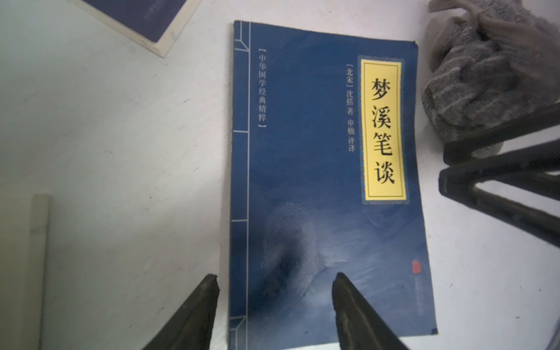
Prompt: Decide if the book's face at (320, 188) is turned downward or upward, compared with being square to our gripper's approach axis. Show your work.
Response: Normal (right, down, forward): [0.21, -0.06, -0.98]
Fingers: [-0.01, -0.46, 0.89]
Result: up

